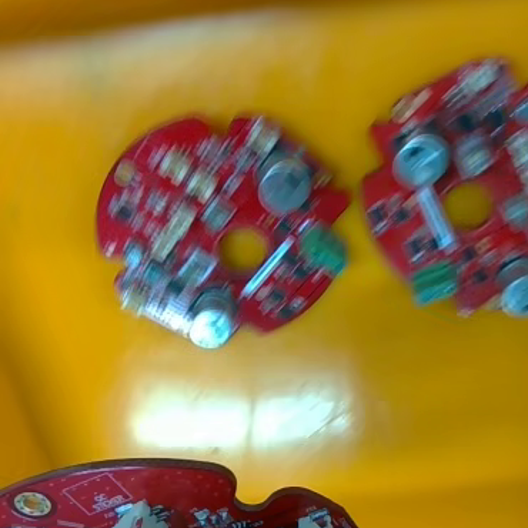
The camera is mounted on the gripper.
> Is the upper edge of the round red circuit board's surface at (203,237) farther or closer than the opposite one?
Closer
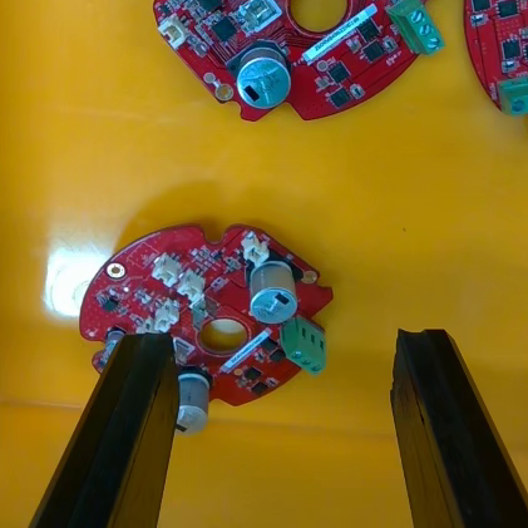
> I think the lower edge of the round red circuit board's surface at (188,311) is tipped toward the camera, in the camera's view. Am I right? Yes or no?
No
